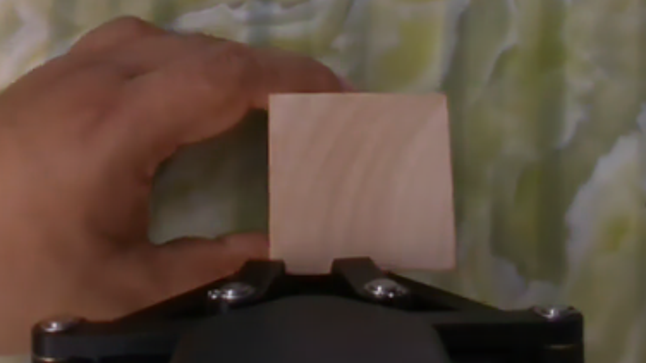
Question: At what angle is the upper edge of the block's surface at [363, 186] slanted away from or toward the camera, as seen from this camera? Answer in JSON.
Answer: {"direction": "away", "degrees": 1}

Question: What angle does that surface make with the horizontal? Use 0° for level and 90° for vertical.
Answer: 5°

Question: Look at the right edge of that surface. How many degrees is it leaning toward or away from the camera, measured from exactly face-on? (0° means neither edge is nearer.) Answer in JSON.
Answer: {"direction": "away", "degrees": 7}

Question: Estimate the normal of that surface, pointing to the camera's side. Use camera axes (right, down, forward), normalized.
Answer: (0.06, -0.03, -1.00)

